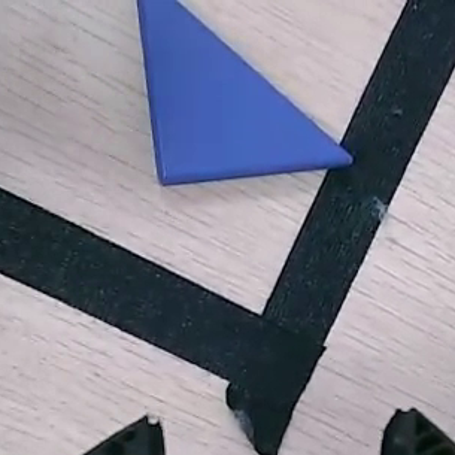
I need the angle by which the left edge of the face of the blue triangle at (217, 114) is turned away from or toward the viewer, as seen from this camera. Toward the viewer by 6 deg
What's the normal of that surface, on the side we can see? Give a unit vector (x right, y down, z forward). x=0.13, y=-0.04, z=-0.99
